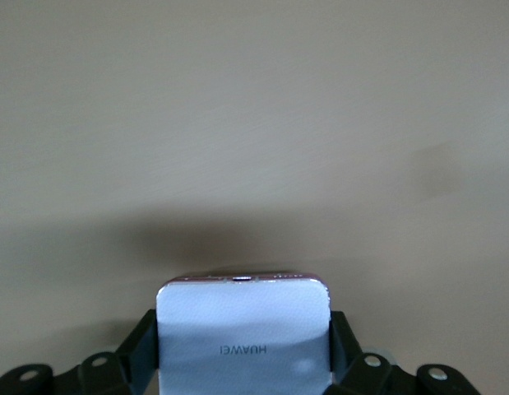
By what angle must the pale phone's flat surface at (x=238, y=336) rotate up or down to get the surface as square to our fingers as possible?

Turn it down by 9 degrees.

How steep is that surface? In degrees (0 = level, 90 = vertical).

11 degrees.

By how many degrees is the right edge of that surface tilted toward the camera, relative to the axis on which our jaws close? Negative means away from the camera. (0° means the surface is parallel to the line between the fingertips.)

0

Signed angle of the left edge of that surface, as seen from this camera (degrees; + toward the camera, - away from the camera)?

-5

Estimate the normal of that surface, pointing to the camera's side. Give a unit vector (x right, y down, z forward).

[-0.04, -0.08, -1.00]

